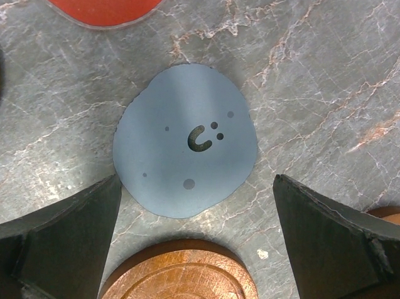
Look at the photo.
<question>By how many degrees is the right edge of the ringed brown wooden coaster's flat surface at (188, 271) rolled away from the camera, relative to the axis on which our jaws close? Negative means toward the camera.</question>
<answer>11</answer>
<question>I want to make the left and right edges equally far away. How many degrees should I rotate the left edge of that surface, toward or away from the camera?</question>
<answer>turn it 12° away from the camera</answer>
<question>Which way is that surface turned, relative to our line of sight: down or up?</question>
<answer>down</answer>
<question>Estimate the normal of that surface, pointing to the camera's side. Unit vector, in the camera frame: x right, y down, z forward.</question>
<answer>x=0.19, y=0.33, z=-0.92</answer>
